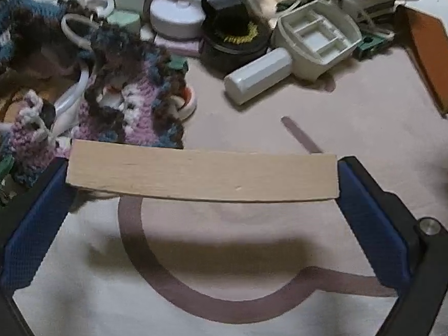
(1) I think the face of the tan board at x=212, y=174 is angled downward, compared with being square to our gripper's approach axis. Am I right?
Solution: No
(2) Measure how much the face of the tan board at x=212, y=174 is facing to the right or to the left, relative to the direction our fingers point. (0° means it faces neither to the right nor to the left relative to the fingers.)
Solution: 0 degrees
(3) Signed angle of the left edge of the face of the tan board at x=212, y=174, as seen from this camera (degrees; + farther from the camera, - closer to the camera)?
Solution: -3
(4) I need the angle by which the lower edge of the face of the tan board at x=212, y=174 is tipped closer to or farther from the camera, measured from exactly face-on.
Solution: Closer by 8 degrees
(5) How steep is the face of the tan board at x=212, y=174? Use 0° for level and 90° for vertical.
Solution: 16 degrees
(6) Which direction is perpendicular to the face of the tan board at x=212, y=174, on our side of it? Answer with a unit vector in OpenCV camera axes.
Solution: (0.08, -0.15, -0.98)
